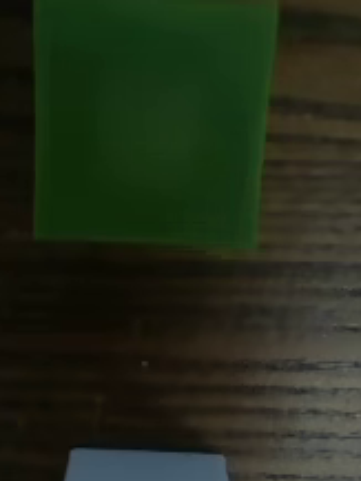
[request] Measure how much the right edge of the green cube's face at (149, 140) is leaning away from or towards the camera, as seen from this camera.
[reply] 3° away from the camera.
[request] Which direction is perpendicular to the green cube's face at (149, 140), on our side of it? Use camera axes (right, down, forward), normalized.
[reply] x=0.09, y=0.13, z=-0.99
